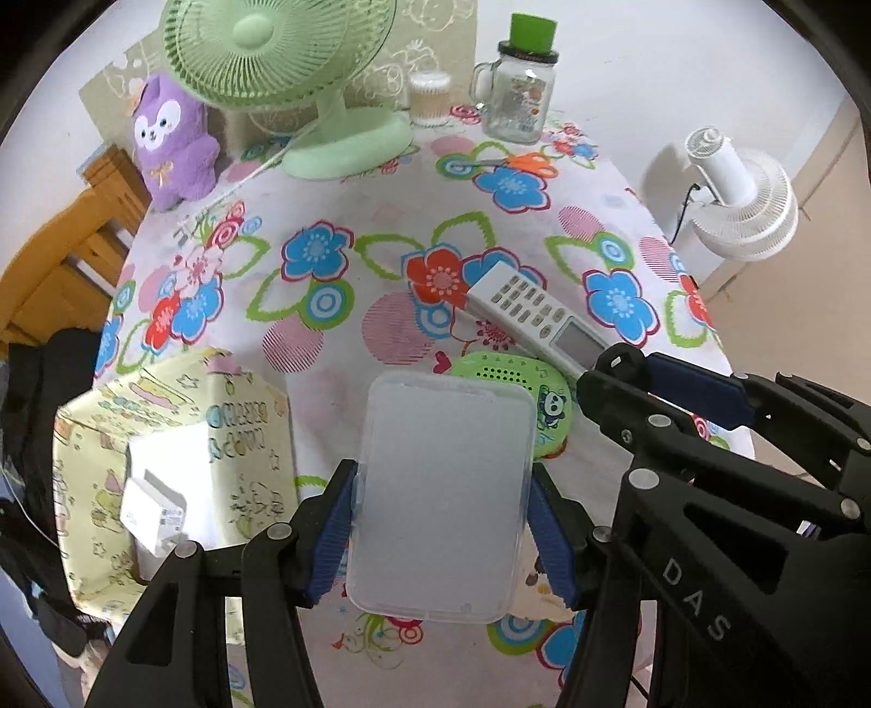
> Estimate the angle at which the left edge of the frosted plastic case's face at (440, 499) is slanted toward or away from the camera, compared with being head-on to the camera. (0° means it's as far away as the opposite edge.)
Toward by 1°
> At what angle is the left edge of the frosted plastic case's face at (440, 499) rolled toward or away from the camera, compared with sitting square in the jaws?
0°
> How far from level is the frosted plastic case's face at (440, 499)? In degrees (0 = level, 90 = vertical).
6°
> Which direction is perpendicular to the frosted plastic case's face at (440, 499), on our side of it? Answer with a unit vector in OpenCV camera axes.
(0.01, -0.30, -0.95)
